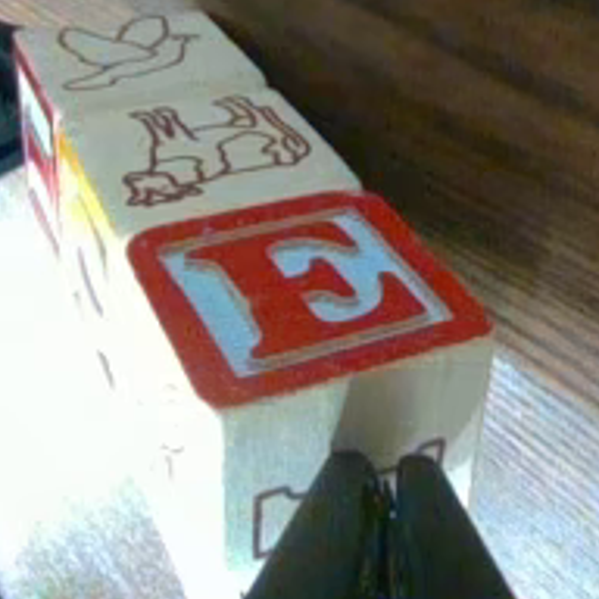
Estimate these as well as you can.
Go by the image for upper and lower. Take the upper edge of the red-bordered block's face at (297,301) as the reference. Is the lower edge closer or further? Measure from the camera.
Closer.
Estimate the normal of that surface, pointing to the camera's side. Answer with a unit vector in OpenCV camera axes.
x=0.00, y=-0.79, z=-0.62
